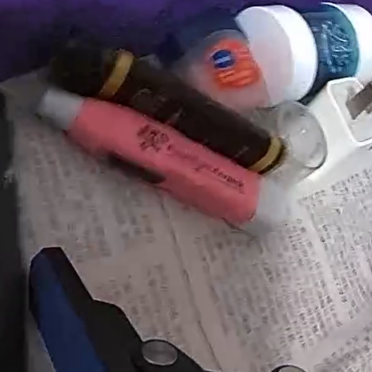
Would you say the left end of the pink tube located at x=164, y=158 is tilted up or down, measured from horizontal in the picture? up
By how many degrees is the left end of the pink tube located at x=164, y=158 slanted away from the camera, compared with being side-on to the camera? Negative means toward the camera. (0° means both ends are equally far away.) -18
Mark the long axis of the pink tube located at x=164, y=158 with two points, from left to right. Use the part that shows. x=42, y=99 and x=282, y=221
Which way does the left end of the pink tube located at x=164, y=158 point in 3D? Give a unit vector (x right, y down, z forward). x=-0.84, y=-0.41, z=-0.35
